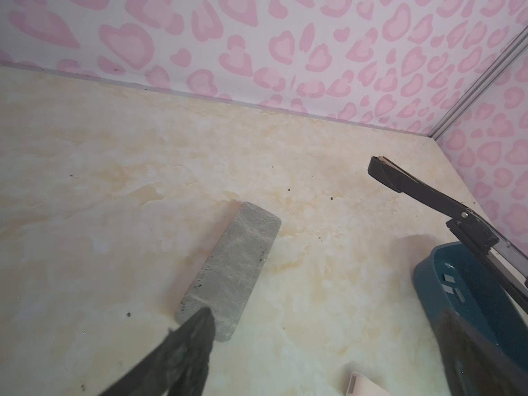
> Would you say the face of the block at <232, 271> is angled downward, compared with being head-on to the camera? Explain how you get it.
Normal (right, down, forward): (0.24, -0.55, -0.80)
Result: no
